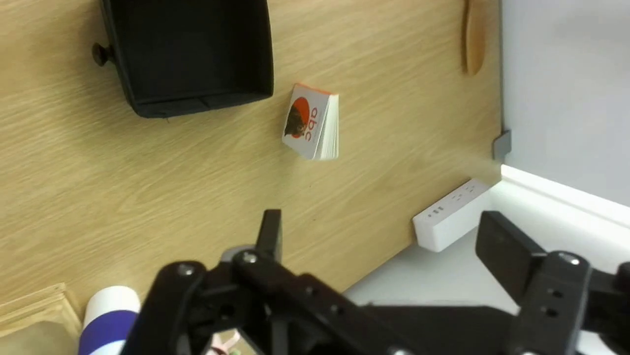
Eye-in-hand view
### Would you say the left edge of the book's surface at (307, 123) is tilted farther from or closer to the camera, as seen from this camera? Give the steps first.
Normal (right, down, forward): (-0.83, -0.04, -0.55)
Result: farther from the camera

